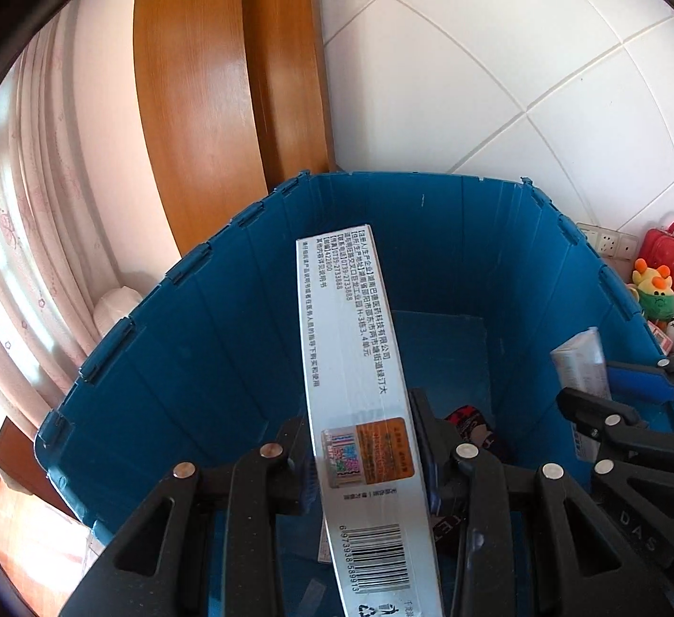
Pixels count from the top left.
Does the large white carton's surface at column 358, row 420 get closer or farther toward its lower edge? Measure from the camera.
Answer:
closer
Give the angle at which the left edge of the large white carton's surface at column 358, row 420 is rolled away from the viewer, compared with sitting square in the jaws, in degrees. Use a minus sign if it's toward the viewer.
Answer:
6
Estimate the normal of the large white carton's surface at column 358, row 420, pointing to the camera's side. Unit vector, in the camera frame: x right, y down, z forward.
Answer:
[-0.18, -0.50, -0.85]
